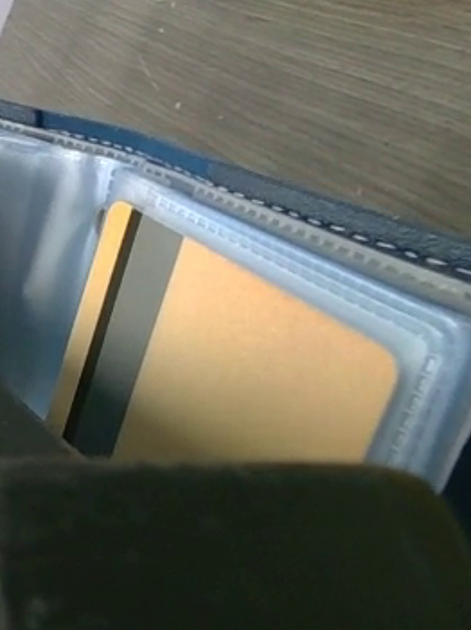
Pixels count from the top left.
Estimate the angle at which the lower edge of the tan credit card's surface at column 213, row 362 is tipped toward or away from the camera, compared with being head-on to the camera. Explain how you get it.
Normal (right, down, forward): x=-0.68, y=0.00, z=-0.73
Result: 2° away from the camera
